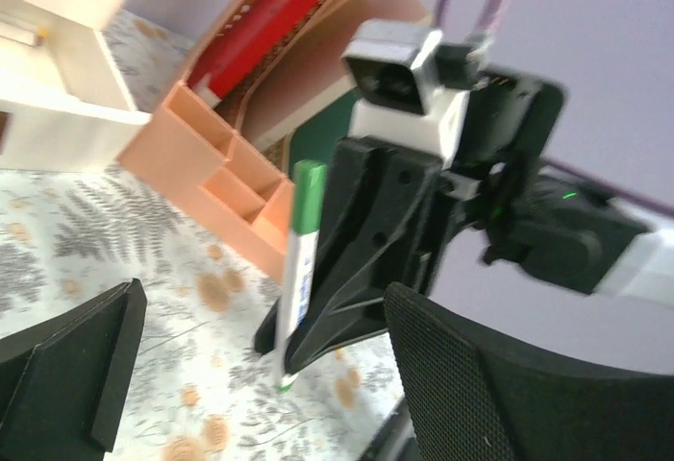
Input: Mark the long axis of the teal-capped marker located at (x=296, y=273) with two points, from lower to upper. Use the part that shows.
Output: (x=275, y=390) and (x=317, y=161)
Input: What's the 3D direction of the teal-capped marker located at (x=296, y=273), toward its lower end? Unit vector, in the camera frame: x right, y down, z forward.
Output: [-0.19, 0.92, 0.33]
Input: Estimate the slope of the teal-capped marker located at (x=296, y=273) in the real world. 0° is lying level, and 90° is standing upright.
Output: 48°
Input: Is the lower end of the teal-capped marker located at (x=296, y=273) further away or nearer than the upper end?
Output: Further away
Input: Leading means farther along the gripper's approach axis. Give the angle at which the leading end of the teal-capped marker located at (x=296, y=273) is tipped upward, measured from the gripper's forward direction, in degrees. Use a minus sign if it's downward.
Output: 62
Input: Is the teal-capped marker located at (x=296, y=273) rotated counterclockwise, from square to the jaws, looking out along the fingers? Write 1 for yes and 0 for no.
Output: 0
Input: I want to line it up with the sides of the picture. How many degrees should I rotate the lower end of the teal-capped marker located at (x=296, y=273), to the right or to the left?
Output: Turn it right by 10°
